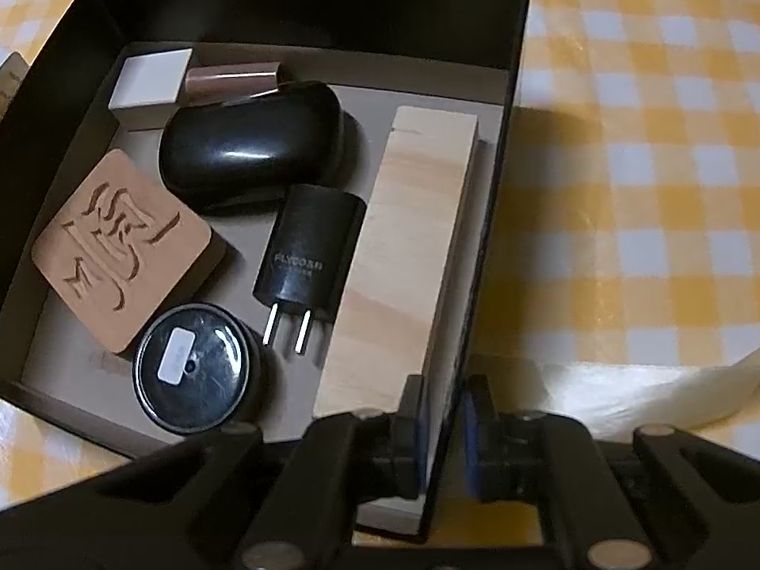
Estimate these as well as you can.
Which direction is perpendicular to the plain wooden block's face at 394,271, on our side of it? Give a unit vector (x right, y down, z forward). (-0.17, -0.32, -0.93)
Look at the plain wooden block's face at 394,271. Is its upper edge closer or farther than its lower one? farther
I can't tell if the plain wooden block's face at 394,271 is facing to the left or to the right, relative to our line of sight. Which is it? left
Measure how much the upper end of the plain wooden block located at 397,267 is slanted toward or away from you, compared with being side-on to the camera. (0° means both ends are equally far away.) away by 19 degrees
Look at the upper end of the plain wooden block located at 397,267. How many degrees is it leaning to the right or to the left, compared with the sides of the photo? right by 15 degrees
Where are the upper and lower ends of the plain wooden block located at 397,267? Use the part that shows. 442,106 and 355,428
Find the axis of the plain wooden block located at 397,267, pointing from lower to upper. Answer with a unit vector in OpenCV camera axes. (0.26, -0.93, 0.27)
